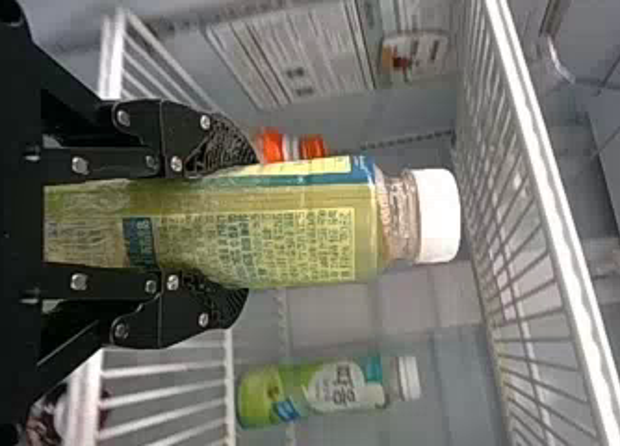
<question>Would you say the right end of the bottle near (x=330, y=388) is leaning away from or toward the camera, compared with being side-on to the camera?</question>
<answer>Toward the camera</answer>
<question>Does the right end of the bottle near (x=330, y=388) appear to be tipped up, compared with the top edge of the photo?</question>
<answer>Yes</answer>
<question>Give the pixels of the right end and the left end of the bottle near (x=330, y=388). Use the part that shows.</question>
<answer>(x=418, y=373) and (x=236, y=403)</answer>
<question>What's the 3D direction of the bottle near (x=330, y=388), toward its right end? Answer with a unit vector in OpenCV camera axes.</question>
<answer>(0.96, -0.18, -0.21)</answer>
